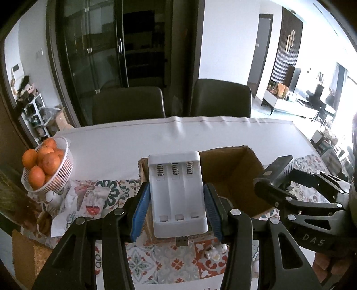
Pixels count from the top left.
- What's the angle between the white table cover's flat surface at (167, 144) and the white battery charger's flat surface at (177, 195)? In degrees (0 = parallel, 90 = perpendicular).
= 23°
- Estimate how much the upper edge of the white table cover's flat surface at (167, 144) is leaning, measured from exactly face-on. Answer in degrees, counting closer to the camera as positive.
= -45
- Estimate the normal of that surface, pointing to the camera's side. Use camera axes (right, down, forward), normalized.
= [0.04, -0.70, -0.71]
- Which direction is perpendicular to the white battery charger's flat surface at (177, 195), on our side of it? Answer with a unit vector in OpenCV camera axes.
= [0.07, -0.37, -0.93]
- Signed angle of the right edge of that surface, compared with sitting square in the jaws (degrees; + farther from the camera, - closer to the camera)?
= 3
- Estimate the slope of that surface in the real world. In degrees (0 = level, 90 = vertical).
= 22°
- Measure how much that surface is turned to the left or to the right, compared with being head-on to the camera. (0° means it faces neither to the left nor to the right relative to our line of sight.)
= 4° to the right
